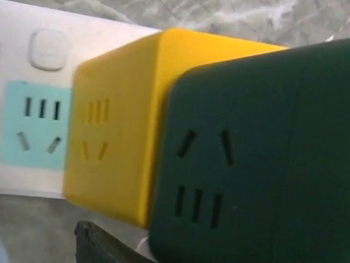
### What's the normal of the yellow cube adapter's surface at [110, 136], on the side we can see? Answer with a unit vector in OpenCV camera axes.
x=-0.80, y=-0.11, z=-0.59

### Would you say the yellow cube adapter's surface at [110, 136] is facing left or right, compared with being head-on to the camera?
Left.

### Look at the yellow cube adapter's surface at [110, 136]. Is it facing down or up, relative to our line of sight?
Up.

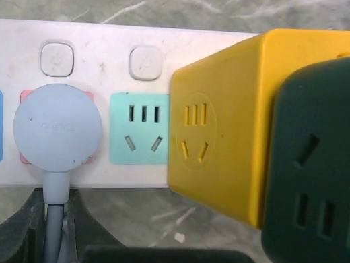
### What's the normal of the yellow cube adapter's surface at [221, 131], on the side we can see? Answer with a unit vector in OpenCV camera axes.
x=-0.89, y=0.00, z=-0.46

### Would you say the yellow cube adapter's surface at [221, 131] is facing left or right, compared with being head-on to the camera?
Left.

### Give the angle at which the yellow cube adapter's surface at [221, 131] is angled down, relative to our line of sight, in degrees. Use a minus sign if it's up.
0

